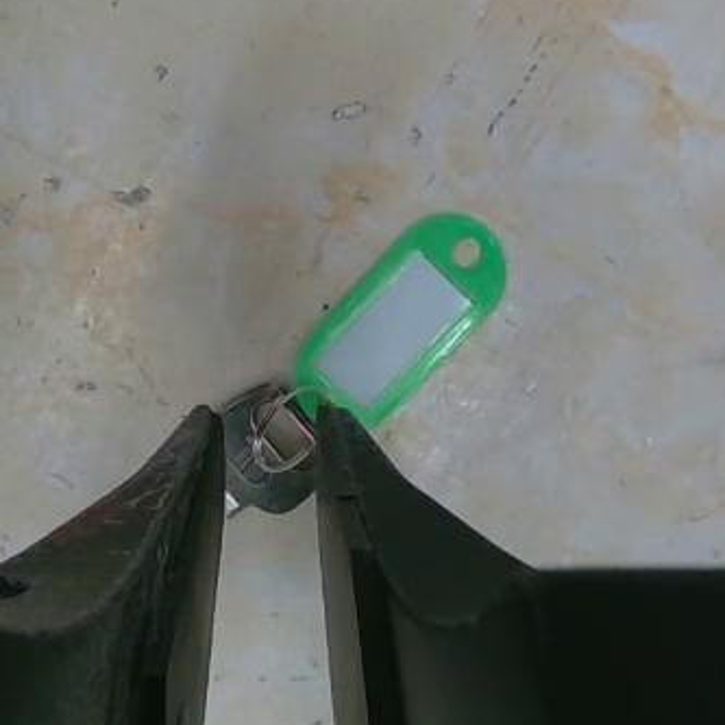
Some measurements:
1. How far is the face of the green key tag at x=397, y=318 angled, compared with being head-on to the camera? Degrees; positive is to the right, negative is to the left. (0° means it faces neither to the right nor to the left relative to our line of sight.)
10
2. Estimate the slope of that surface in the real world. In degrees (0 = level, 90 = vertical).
0°
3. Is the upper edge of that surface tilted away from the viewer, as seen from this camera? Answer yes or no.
no
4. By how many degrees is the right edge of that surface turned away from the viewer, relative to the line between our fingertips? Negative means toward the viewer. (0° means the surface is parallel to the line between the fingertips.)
2
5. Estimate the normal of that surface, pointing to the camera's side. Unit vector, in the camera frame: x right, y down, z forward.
[0.12, 0.24, -0.96]
